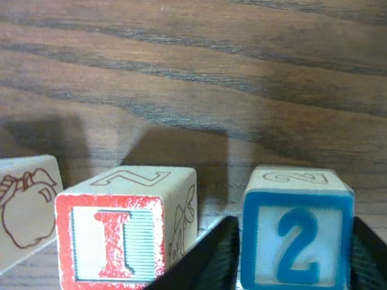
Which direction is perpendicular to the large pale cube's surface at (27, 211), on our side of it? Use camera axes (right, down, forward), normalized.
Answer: (0.94, -0.09, -0.34)
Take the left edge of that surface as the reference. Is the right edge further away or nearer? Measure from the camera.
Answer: further away
